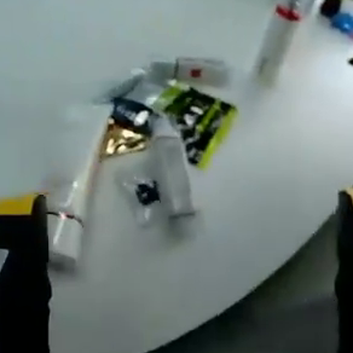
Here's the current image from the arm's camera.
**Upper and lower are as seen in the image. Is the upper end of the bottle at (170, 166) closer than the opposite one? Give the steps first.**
Ends: upper (162, 115); lower (179, 216)
Axis, lower to upper (right, down, forward): x=-0.15, y=-0.84, z=0.51
Result: Nope

